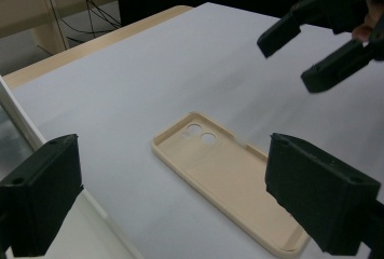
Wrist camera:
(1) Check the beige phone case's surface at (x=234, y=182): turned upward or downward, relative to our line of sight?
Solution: Up
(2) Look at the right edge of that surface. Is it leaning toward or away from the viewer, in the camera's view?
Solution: Away
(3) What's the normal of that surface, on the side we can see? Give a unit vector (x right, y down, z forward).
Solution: (0.07, -0.71, -0.70)
